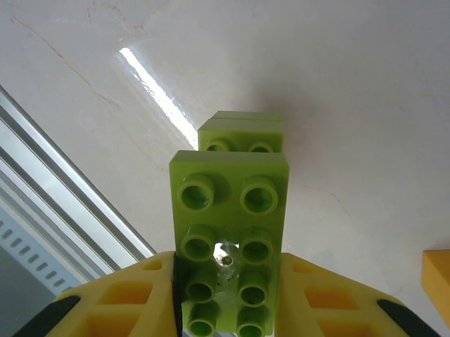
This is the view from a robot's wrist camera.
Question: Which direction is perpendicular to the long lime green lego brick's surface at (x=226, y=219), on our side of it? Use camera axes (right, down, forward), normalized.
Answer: x=-0.08, y=0.33, z=-0.94

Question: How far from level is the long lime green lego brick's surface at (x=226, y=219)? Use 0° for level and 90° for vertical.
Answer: 6 deg

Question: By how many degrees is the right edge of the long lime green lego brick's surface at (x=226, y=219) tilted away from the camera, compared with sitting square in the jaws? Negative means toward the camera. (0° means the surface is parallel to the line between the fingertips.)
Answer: -4

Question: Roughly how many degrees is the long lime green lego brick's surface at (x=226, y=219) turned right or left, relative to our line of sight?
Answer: left by 5 deg

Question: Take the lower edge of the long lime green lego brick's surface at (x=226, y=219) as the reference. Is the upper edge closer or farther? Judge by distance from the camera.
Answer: closer

